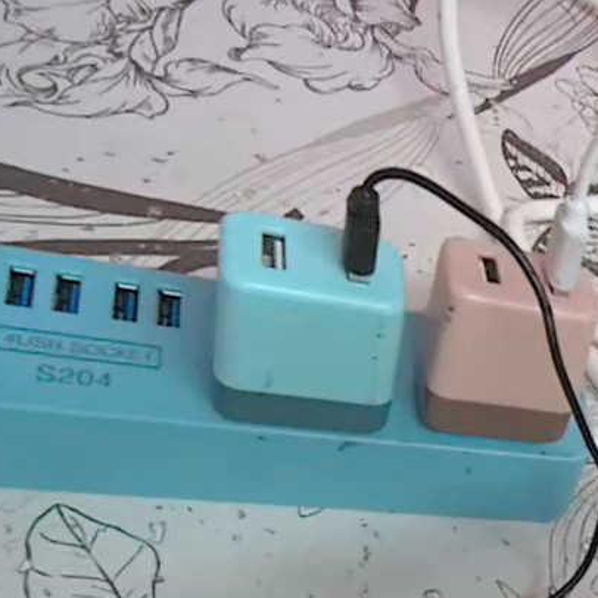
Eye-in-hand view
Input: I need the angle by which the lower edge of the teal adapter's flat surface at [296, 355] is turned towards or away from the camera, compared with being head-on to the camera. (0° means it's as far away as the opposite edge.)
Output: Away from the camera by 42 deg.
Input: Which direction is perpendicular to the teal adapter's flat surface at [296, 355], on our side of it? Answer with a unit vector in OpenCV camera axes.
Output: [-0.01, 0.64, -0.77]
